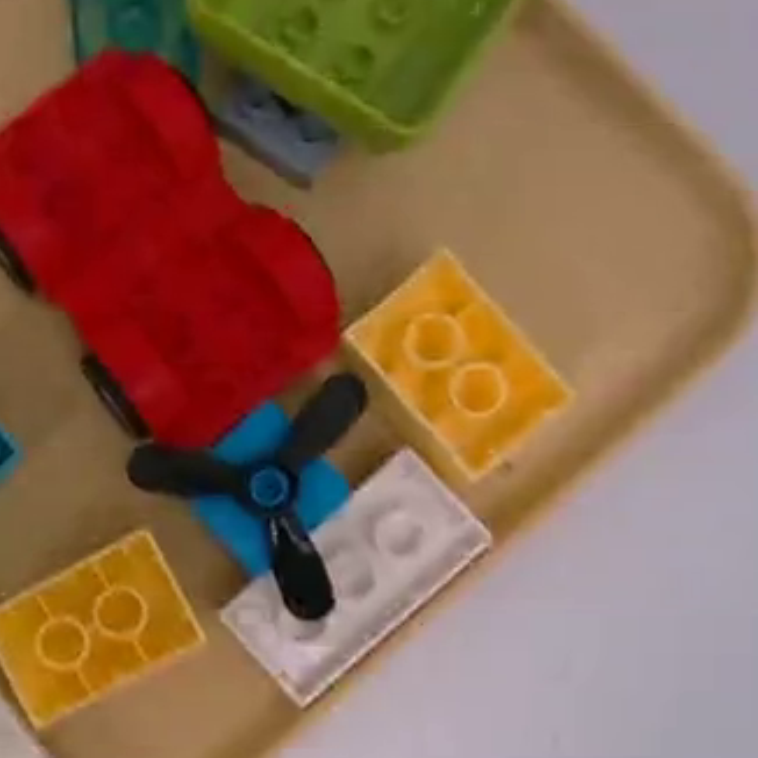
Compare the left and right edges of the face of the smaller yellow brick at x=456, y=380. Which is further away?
right
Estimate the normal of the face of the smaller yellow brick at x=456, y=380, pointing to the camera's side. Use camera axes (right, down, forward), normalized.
x=0.22, y=-0.17, z=-0.96
